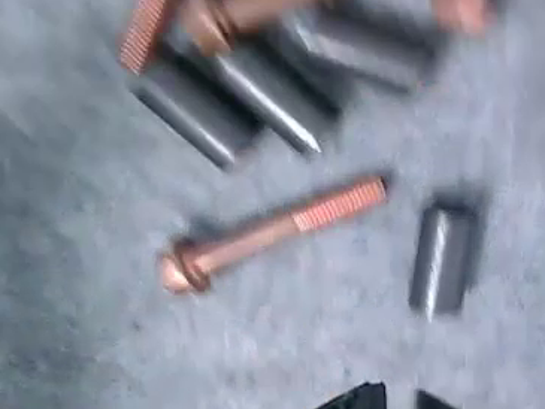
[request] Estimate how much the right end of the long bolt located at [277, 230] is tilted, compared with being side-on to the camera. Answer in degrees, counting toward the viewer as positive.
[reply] 13
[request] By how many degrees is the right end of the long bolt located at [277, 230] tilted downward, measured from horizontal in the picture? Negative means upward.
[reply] -23
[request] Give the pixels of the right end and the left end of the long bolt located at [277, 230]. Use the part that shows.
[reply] [385, 184] and [160, 279]
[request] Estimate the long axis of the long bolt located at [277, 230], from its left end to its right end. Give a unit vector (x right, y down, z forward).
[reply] x=0.89, y=-0.40, z=-0.22
